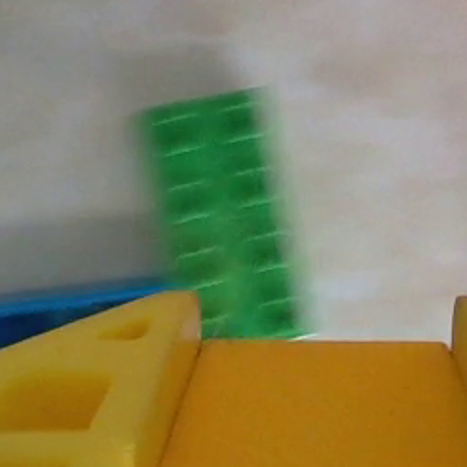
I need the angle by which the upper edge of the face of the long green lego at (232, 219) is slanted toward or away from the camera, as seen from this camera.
3° toward
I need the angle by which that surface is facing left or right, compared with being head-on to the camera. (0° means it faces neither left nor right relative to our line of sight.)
9° right
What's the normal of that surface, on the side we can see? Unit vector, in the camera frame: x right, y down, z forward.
[0.16, 0.07, -0.99]
